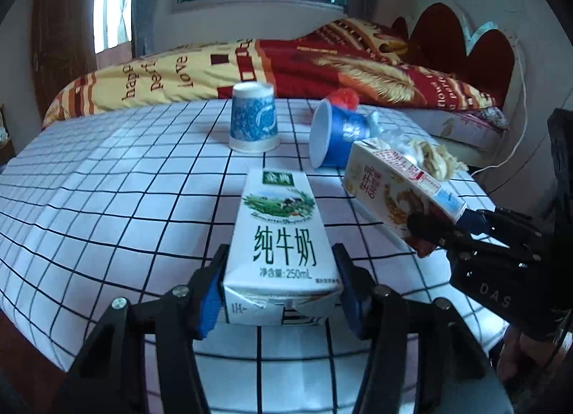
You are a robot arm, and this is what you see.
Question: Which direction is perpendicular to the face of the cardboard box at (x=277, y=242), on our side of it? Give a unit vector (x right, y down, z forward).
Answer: [0.10, -0.84, -0.54]

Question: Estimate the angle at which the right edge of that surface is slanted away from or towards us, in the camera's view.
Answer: away by 6°

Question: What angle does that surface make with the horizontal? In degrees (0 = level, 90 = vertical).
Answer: 12°

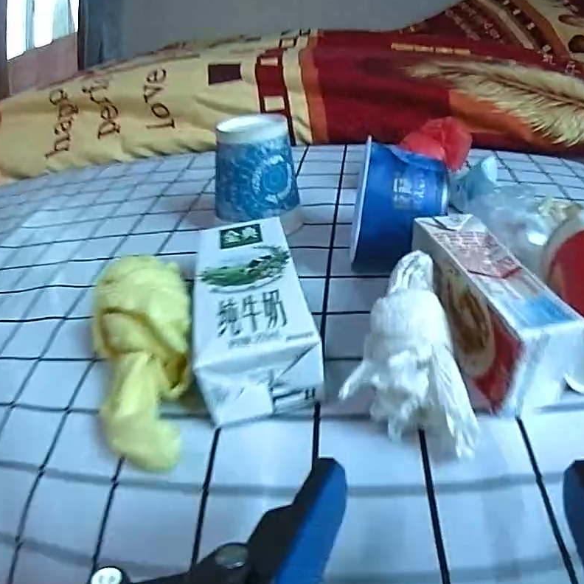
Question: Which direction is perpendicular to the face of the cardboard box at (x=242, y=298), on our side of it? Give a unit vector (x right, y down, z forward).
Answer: [-0.10, -0.85, -0.53]

